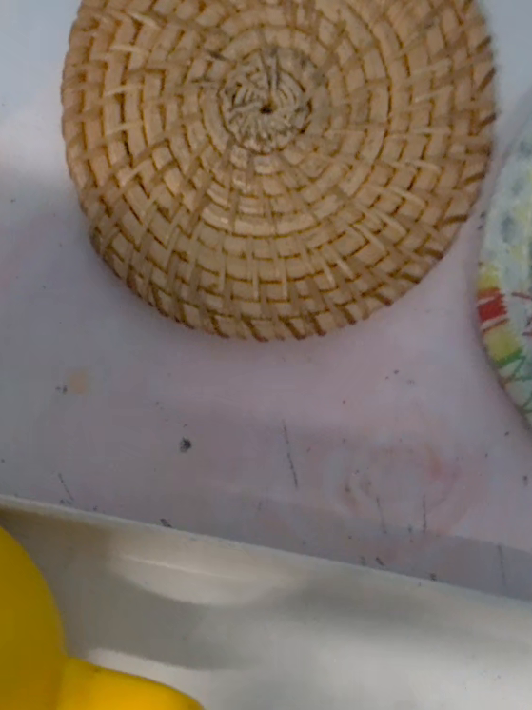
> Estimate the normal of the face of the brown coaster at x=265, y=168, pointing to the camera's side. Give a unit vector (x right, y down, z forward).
(0.10, -0.29, -0.95)
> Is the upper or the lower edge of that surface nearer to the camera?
the lower edge
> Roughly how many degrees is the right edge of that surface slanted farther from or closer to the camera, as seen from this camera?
6 deg farther from the camera
